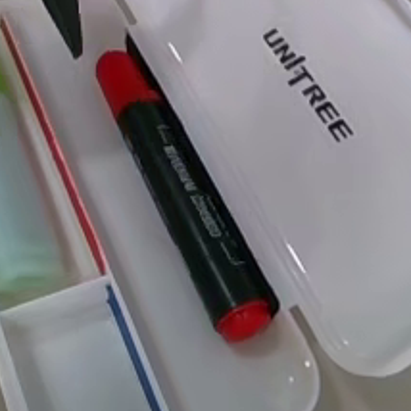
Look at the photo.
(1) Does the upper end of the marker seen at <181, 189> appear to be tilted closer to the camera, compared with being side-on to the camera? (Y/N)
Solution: N
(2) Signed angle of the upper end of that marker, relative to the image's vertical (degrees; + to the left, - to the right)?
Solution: 27
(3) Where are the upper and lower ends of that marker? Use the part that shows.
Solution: <111, 51> and <255, 335>
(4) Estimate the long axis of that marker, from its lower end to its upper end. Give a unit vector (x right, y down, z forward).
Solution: [-0.42, -0.79, 0.44]
